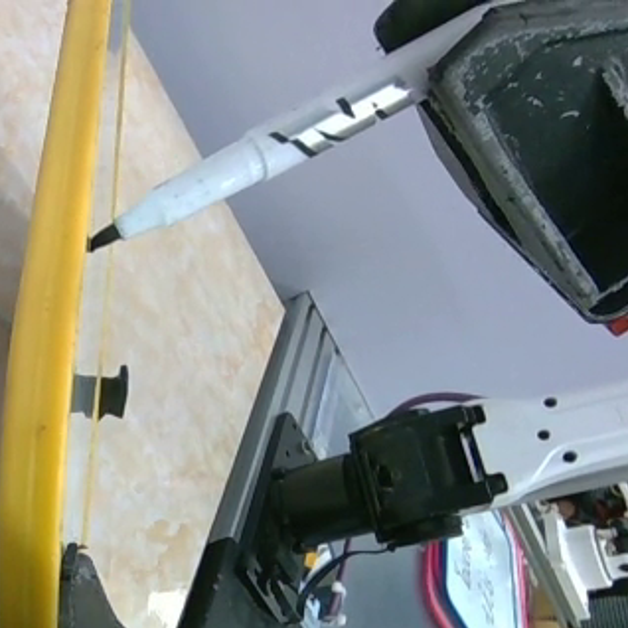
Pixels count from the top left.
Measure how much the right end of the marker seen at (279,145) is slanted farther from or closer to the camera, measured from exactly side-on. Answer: 15° farther
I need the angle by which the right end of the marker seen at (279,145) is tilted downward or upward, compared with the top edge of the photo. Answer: 29° up
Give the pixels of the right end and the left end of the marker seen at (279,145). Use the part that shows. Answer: (519,10) and (90,250)
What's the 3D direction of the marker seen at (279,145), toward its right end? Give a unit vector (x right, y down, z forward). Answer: x=0.88, y=-0.44, z=0.20
